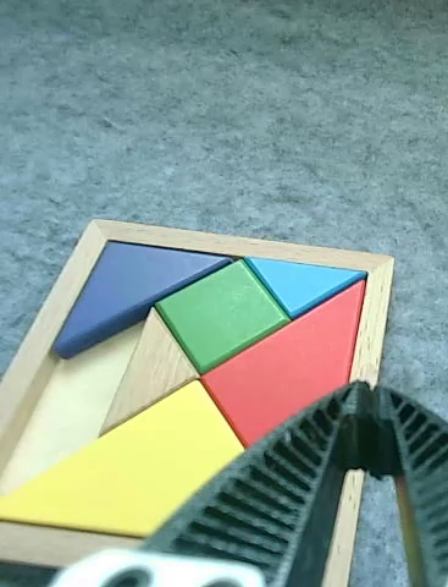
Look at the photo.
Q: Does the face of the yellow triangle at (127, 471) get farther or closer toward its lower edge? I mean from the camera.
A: closer
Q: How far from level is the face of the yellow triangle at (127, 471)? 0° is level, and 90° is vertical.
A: 1 deg
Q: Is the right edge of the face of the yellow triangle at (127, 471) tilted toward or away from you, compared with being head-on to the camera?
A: toward
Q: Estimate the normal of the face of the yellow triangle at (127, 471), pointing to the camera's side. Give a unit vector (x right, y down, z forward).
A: x=-0.19, y=-0.56, z=-0.81
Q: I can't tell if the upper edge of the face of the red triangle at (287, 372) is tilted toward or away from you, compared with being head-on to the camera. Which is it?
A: away
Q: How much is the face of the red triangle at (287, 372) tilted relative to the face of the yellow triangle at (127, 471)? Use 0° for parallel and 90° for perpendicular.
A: 1 deg
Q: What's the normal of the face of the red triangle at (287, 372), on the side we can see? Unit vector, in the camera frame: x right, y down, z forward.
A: x=-0.18, y=-0.56, z=-0.81
